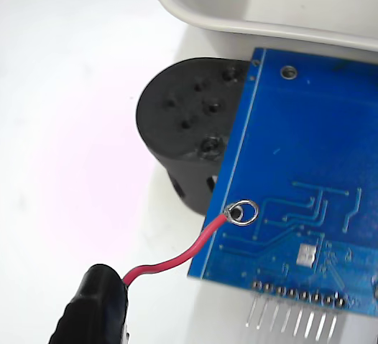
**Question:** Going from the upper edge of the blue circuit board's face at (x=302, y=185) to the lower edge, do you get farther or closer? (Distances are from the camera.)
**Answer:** closer

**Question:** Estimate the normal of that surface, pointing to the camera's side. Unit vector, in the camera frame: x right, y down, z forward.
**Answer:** (-0.21, -0.43, -0.88)

